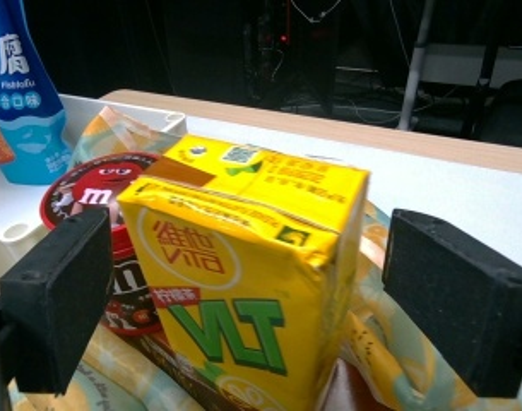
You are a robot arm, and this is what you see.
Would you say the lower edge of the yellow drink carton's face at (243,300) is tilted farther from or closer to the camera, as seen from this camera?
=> Farther.
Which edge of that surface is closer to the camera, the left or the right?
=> Right.
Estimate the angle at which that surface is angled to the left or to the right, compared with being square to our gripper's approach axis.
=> 33 degrees left.
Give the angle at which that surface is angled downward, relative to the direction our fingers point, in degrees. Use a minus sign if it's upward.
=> 23
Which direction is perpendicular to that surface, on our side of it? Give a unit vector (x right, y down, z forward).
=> x=-0.43, y=0.55, z=-0.72
